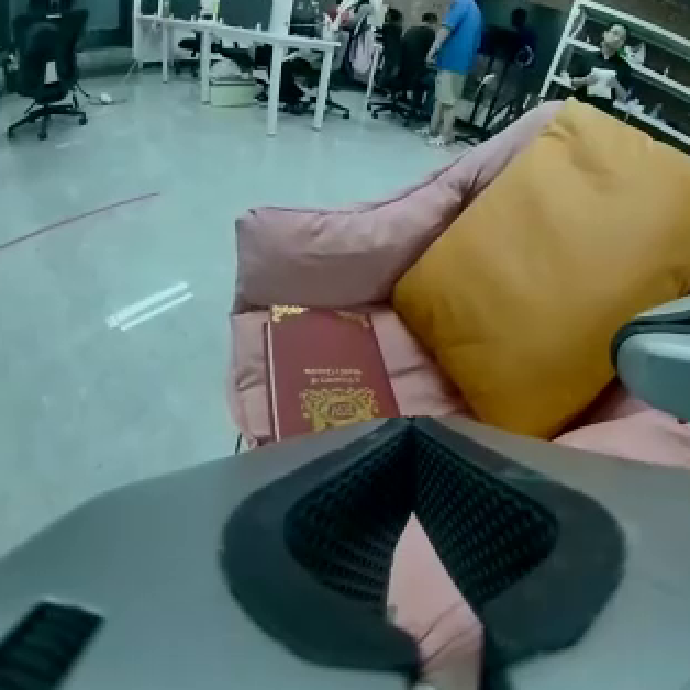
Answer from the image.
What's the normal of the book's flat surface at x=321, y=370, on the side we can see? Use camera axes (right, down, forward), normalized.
x=0.32, y=-0.49, z=-0.81
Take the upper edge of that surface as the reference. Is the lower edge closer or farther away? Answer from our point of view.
Closer
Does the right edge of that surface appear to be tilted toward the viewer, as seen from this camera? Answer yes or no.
No
